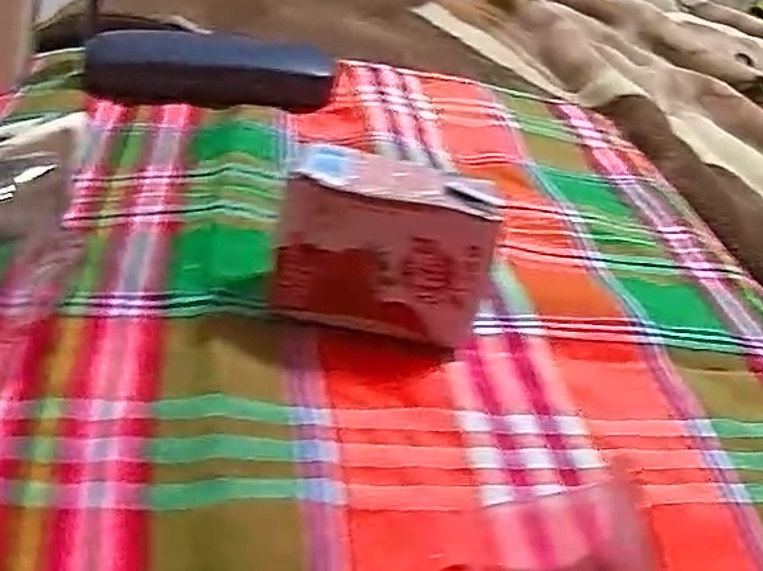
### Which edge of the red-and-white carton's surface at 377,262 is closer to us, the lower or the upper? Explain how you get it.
Normal (right, down, forward): (-0.07, 0.38, -0.92)
Result: upper

